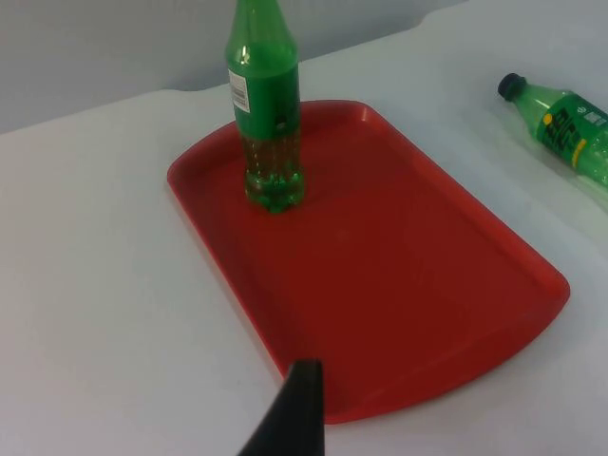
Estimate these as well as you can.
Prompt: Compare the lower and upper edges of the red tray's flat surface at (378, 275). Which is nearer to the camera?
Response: the lower edge

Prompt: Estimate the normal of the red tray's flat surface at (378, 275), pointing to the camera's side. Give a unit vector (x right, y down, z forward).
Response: (-0.02, -0.71, -0.70)

